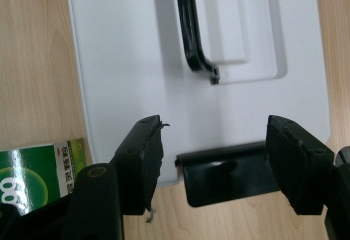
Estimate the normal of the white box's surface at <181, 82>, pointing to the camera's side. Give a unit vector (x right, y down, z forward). [0.07, 0.00, -1.00]
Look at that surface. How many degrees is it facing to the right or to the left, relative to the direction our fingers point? 10 degrees right
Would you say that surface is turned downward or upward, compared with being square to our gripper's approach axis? Up
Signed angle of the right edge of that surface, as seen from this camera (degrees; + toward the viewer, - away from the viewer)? -6
